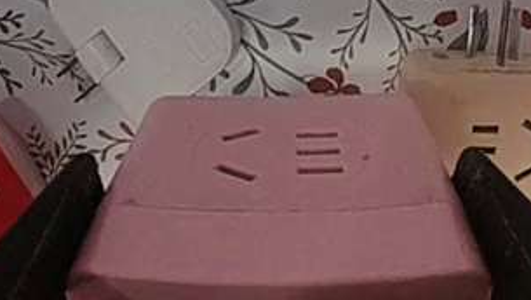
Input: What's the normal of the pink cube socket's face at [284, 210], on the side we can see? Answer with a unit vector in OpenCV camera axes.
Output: [-0.02, -0.85, -0.52]
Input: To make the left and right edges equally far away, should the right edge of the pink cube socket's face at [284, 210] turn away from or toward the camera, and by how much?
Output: Turn it away from the camera by 1 deg
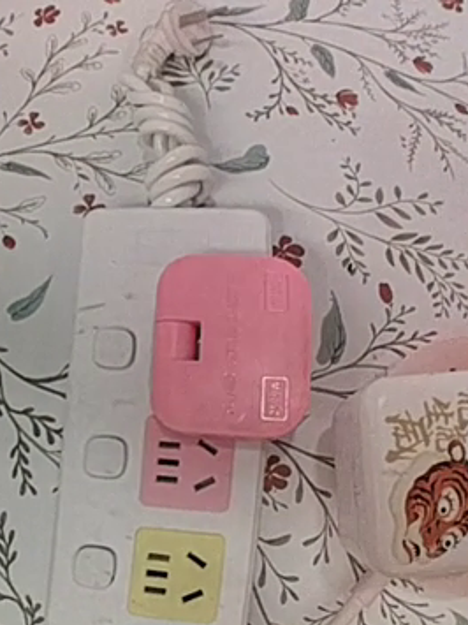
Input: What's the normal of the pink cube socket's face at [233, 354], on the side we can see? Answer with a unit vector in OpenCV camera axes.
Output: [-0.06, -0.30, -0.95]
